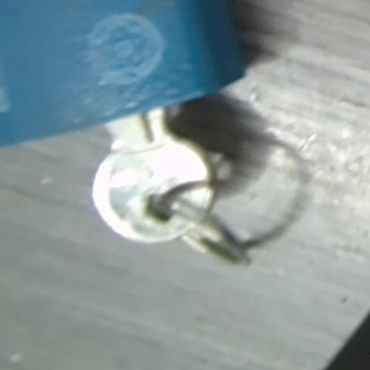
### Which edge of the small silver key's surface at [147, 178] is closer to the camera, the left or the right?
Right

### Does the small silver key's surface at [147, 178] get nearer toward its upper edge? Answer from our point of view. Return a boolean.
True

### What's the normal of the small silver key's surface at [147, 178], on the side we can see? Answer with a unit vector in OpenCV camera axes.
x=-0.49, y=0.45, z=-0.74

